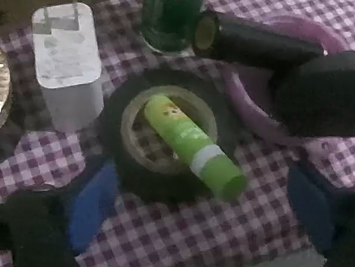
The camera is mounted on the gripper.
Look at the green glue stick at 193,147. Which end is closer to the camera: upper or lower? lower
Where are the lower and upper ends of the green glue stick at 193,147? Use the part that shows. 239,195 and 148,99
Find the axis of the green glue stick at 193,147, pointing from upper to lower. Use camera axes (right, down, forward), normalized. [0.53, 0.57, -0.63]
